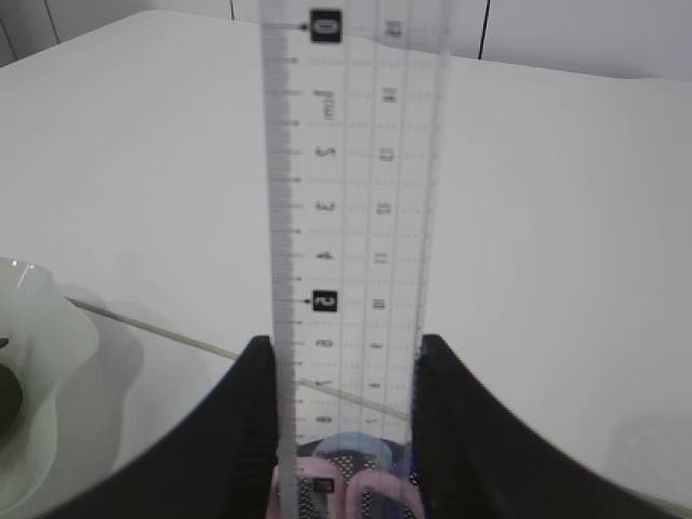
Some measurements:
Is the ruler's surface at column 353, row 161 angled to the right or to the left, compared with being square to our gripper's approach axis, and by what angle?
To the left by 3 deg
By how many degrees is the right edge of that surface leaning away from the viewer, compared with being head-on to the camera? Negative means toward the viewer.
-1
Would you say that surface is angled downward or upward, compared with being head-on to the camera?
Downward
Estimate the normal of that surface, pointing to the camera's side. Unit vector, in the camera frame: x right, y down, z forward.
x=-0.03, y=0.39, z=-0.92
